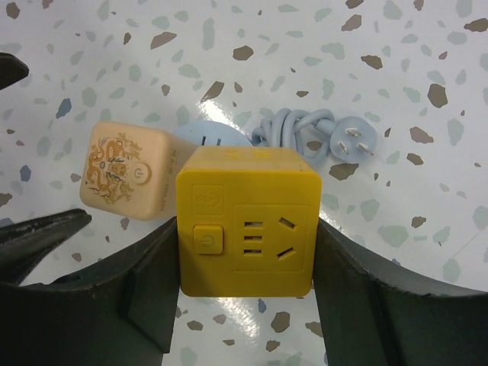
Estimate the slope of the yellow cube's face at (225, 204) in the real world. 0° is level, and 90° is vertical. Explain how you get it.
Normal (right, down, forward): x=0.03, y=0.21, z=-0.98
Up: x=-0.13, y=-0.10, z=-0.99
Result: 20°
